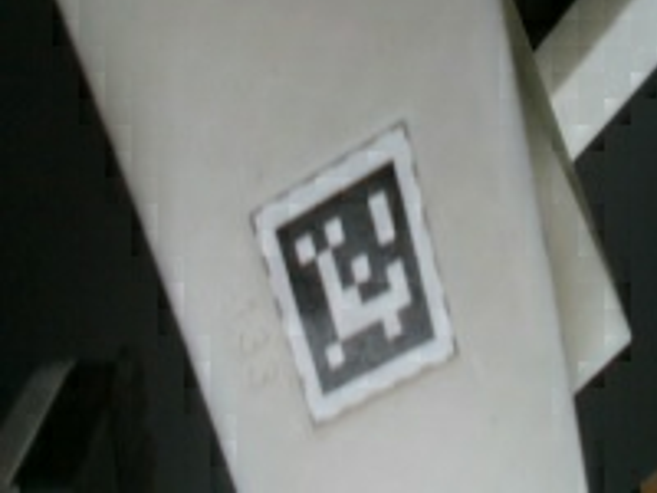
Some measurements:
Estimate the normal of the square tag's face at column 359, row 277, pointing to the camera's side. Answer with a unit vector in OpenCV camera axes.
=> x=-0.11, y=0.51, z=-0.86
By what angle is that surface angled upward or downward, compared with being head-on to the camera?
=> down by 32°
